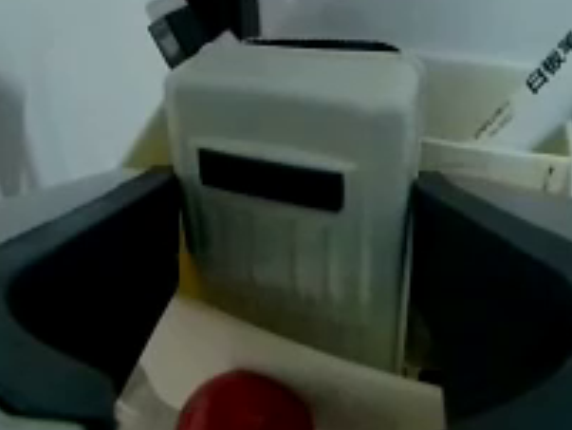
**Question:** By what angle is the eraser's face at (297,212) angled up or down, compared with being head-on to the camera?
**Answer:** 39° down

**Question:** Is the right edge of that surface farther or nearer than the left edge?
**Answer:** nearer

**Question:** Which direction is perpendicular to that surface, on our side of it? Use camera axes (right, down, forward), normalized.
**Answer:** x=-0.36, y=0.59, z=-0.72

